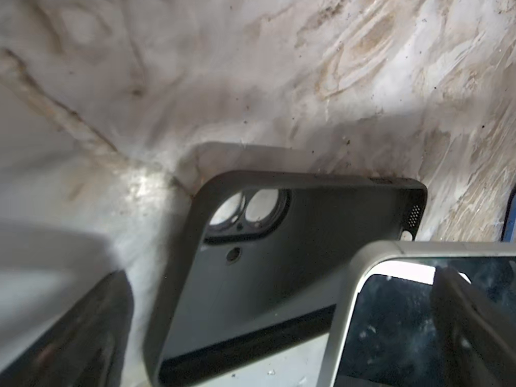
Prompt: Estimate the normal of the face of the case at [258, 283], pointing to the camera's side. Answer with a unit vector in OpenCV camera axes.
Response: (0.55, 0.47, -0.69)

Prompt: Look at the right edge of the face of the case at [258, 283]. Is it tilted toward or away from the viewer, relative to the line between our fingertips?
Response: Away.

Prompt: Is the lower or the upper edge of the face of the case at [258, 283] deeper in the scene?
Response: Lower.

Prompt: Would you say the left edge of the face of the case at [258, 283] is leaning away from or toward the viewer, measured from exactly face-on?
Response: Toward.

